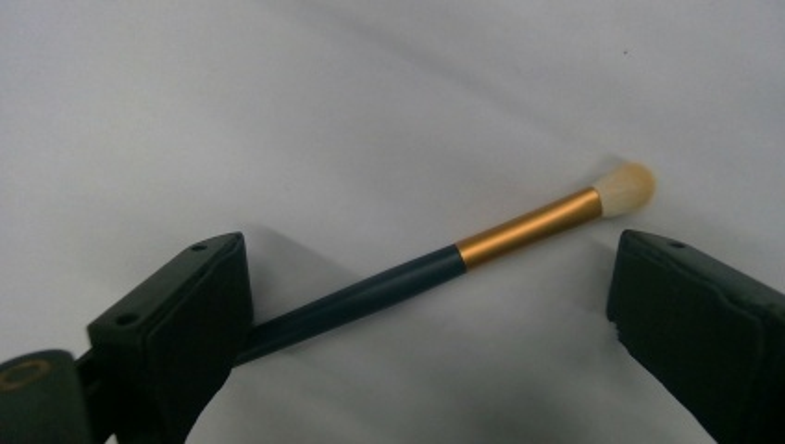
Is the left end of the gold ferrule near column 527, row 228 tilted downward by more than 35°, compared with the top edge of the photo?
no
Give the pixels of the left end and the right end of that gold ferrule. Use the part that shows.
column 461, row 256 and column 600, row 198
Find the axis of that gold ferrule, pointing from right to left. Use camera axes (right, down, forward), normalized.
(-0.92, 0.38, 0.05)
